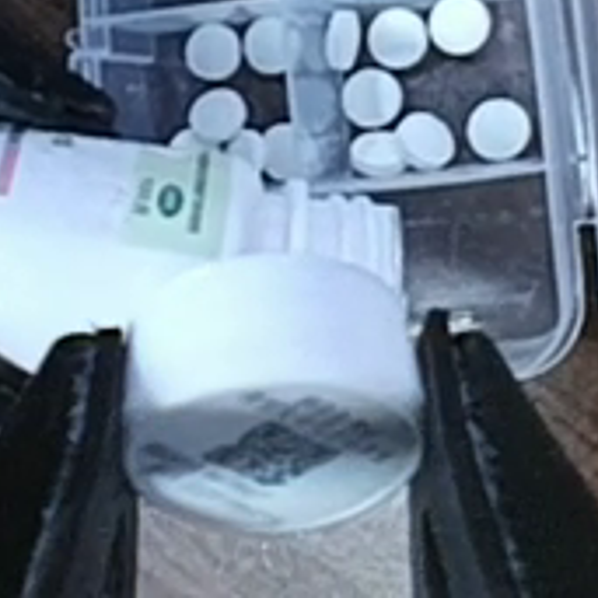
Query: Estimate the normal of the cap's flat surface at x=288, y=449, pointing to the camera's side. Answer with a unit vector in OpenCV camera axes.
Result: [0.09, 0.76, -0.64]
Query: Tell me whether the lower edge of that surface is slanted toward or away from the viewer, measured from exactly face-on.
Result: Away
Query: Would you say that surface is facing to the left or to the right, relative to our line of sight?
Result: Right
